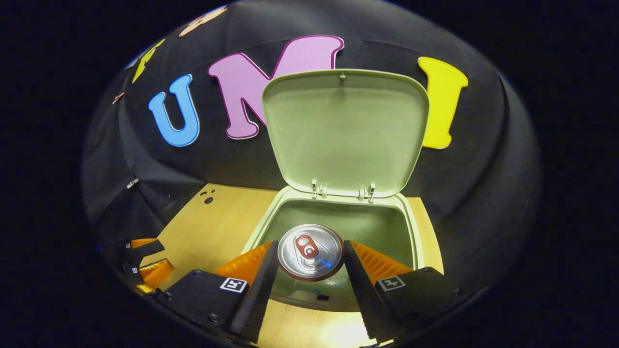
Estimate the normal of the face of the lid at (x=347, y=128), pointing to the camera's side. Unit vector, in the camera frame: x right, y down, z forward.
[-0.26, 0.63, -0.73]
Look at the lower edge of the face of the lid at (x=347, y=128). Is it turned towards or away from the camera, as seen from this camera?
Away
